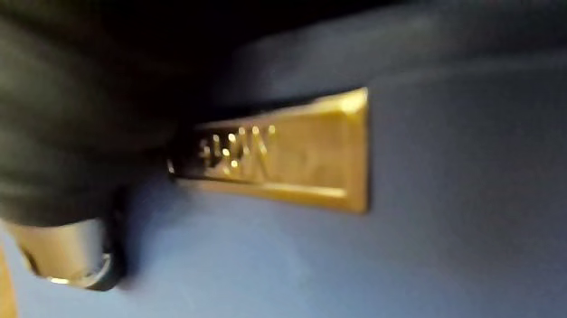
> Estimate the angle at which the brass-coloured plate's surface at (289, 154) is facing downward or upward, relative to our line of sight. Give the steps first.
Normal (right, down, forward): x=-0.46, y=0.02, z=-0.89
Result: 1 degree down.
